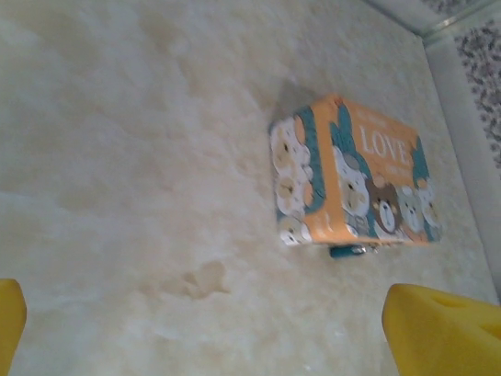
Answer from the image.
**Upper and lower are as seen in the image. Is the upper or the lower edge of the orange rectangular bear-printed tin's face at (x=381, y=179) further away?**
The upper edge.

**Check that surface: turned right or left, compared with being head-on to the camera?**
Right.

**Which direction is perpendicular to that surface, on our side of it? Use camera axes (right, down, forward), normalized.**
x=0.67, y=-0.24, z=-0.70

